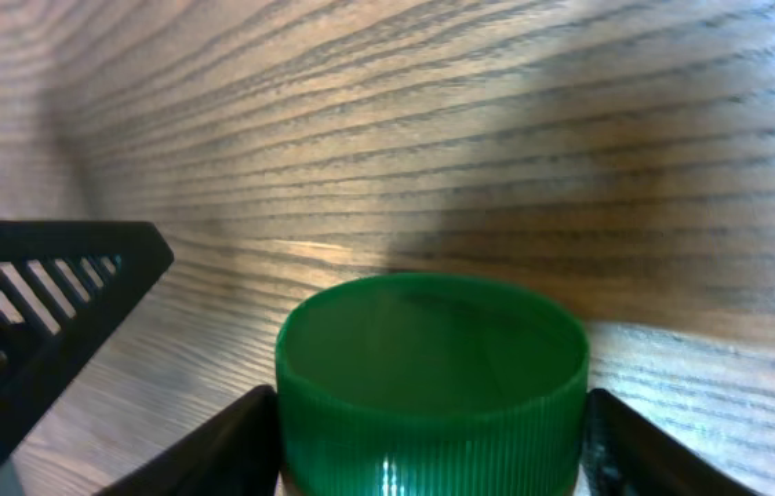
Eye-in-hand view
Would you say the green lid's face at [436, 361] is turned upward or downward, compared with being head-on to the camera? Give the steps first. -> Normal (right, down, forward): (-0.01, -0.93, -0.37)
Result: Up.
